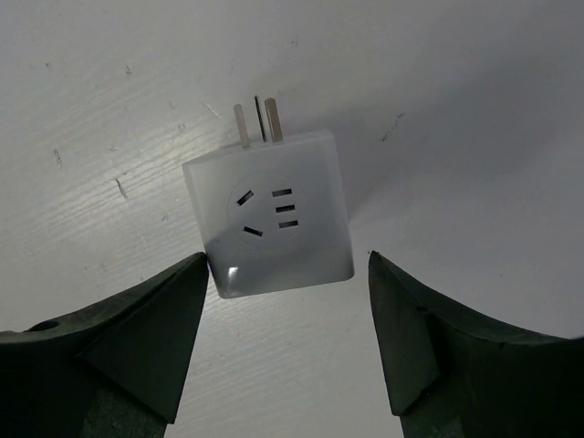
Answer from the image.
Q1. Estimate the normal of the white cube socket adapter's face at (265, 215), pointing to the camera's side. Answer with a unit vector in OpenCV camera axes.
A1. x=-0.04, y=0.28, z=-0.96

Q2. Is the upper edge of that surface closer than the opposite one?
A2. yes

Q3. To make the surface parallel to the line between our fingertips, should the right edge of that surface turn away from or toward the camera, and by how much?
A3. 0°

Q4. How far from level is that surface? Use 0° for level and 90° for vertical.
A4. 1°

